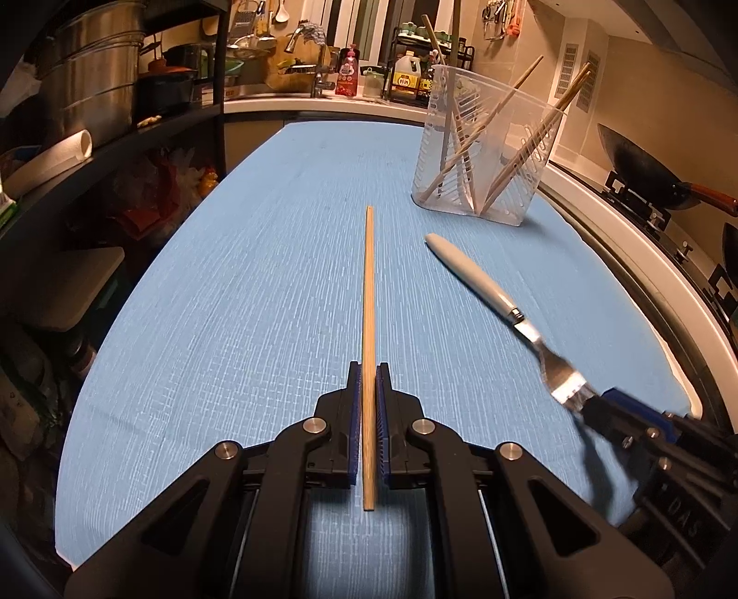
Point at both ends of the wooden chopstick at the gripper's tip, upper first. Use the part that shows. (369, 206) and (368, 510)
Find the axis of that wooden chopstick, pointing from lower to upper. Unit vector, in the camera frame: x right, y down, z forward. (0.00, -0.67, 0.74)
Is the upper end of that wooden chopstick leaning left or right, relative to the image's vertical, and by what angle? 0°.
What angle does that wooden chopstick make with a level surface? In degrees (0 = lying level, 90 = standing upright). 1°.
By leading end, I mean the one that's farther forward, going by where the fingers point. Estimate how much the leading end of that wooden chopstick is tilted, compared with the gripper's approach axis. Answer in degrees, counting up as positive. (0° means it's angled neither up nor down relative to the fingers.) 27
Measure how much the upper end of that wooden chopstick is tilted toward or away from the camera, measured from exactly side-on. Away by 50°.
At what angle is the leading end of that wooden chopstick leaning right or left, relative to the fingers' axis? 0°.
